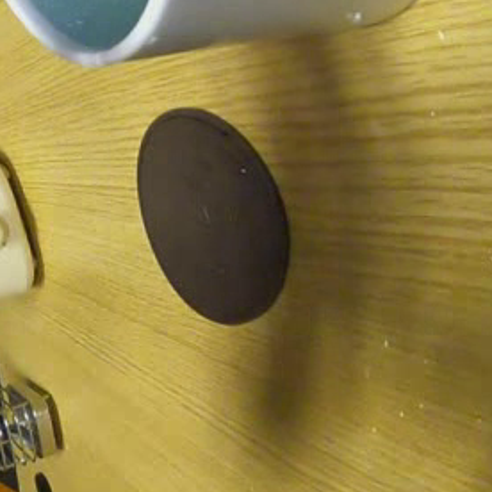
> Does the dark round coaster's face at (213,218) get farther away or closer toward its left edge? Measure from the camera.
farther away
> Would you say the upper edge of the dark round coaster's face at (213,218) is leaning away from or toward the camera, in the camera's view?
toward
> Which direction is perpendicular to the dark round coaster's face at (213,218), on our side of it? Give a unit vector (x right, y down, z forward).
[-0.71, 0.25, -0.65]
